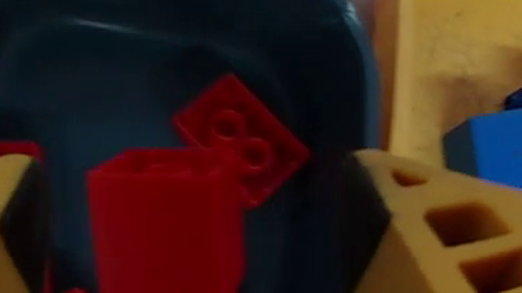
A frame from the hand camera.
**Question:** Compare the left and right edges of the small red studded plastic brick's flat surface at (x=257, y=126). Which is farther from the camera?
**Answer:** the right edge

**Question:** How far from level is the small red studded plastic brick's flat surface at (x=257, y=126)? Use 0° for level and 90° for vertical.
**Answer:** 7°

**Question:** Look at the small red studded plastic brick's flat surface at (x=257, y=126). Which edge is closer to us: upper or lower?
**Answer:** the lower edge

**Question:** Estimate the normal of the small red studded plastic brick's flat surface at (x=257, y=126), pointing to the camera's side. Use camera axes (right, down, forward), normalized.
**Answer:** (0.17, -0.11, -0.98)

